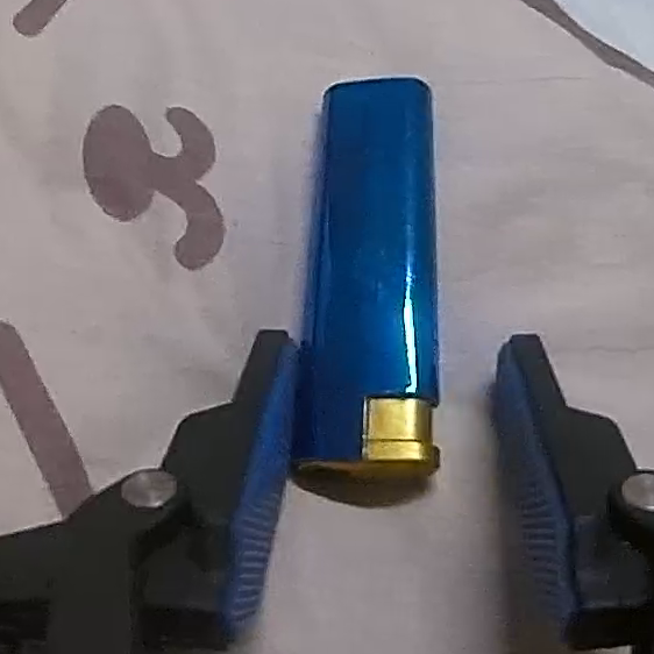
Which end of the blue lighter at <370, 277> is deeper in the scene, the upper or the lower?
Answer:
The upper end.
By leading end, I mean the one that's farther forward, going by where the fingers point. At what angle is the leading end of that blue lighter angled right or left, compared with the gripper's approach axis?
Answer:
1 degree right.
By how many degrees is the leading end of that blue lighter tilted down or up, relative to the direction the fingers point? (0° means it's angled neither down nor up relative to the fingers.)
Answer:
37 degrees up.
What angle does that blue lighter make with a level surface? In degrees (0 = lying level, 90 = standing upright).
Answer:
4 degrees.
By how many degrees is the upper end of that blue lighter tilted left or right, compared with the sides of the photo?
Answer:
1 degree right.
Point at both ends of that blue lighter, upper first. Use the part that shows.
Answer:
<375, 76> and <366, 478>
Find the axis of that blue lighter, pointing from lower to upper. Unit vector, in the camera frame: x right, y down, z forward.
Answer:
[0.05, -0.90, 0.43]
